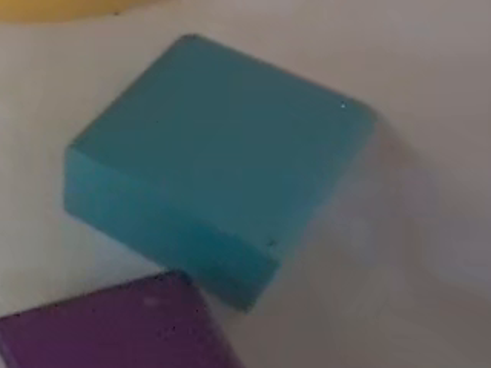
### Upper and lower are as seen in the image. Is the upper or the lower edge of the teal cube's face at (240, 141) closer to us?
The lower edge

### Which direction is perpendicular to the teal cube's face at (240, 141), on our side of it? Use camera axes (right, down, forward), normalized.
x=0.43, y=-0.75, z=-0.49

